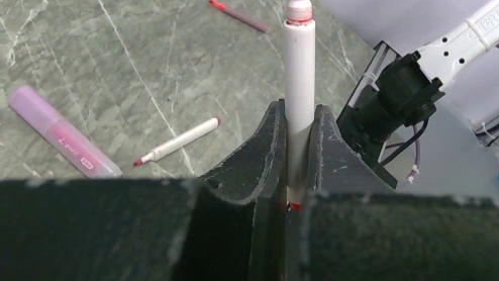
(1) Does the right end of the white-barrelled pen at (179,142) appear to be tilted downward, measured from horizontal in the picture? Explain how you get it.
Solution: Ends: right (220,120); left (134,165)
Result: Nope.
